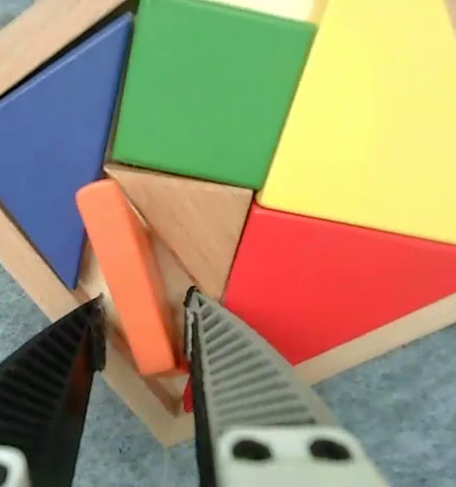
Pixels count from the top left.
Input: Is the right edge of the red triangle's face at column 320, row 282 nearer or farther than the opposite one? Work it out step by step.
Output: Normal (right, down, forward): [0.17, 0.45, -0.88]
Result: farther
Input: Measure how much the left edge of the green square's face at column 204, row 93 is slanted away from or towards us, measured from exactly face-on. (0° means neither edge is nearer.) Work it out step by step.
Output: Normal (right, down, forward): [0.18, 0.42, -0.89]
Result: towards by 8°
